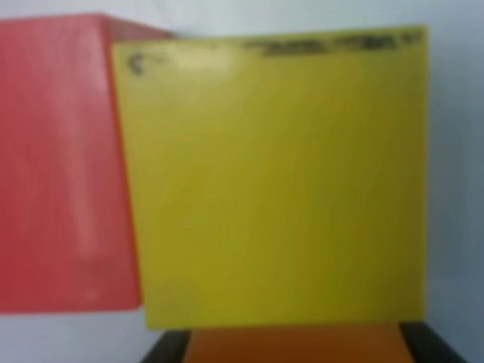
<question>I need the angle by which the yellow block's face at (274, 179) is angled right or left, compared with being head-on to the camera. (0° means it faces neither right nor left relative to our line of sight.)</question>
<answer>2° left</answer>
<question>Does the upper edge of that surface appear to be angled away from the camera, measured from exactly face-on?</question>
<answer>no</answer>
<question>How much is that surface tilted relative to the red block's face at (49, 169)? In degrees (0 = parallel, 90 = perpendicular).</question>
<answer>9°</answer>
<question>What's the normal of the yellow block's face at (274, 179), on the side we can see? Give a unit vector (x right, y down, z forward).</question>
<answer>(-0.08, 0.22, -0.97)</answer>
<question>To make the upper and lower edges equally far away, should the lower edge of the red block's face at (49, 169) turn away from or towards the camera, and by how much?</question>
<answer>turn it 9° towards the camera</answer>
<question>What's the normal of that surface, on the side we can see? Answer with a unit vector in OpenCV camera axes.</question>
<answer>(0.06, 0.16, -0.98)</answer>
